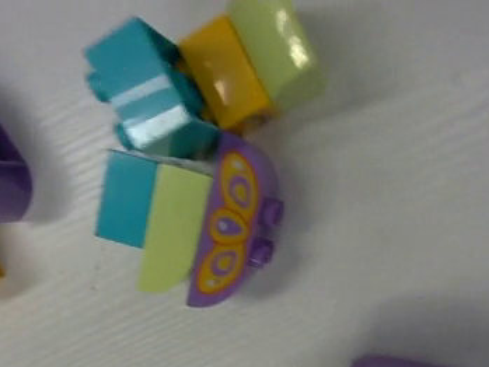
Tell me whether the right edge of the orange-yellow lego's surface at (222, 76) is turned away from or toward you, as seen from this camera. toward me
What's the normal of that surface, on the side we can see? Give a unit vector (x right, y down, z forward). [-0.25, 0.07, -0.97]
